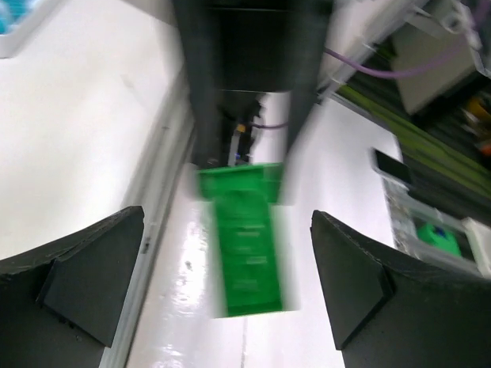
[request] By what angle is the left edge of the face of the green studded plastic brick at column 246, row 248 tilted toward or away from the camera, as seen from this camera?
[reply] 0 deg
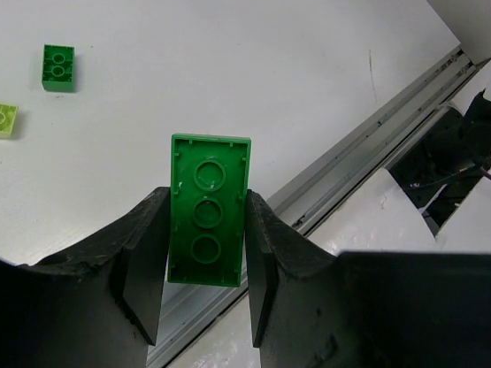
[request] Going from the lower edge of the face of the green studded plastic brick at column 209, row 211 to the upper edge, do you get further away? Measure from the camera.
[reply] No
